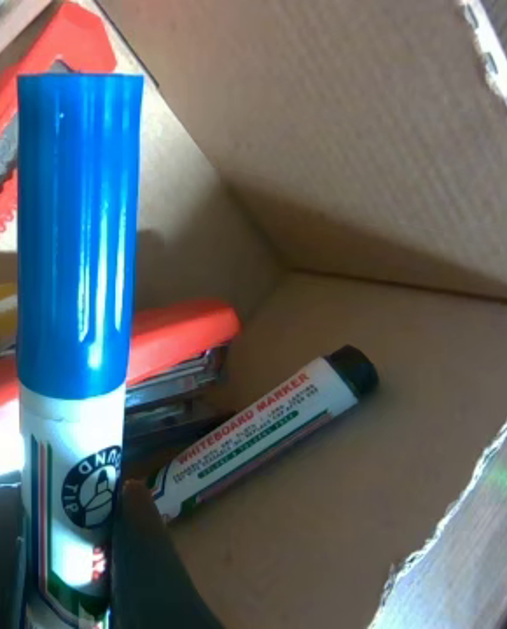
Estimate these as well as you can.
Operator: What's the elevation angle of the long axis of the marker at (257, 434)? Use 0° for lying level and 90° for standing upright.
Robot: 25 deg.
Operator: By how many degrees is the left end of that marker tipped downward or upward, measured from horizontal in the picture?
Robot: Downward by 32 deg.
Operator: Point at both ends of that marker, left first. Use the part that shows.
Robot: (152, 500) and (370, 362)
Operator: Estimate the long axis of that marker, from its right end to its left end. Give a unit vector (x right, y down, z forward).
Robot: [-0.80, 0.60, 0.02]
